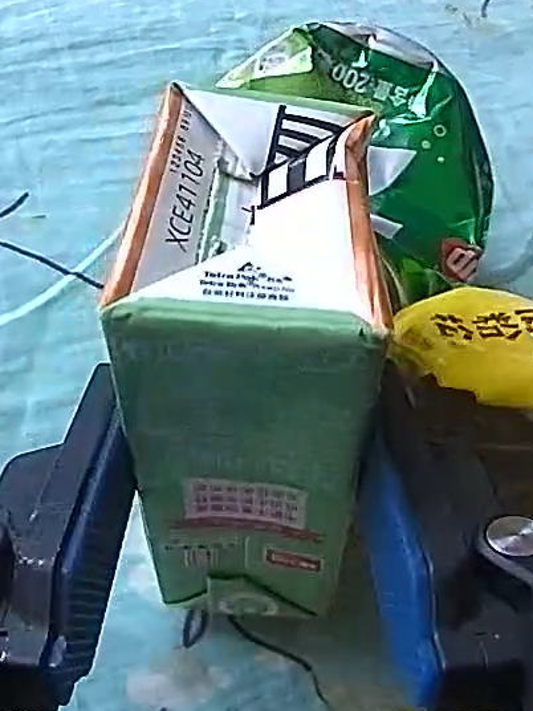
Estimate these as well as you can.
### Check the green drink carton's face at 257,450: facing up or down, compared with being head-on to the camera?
Down

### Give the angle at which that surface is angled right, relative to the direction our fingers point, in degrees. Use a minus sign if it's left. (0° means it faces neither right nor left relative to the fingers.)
-6

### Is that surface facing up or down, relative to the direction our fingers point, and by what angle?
Down by 21°

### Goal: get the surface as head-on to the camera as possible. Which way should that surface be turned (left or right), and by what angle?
Turn it right by 8°

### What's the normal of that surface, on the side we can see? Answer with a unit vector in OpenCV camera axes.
x=-0.07, y=0.74, z=-0.66

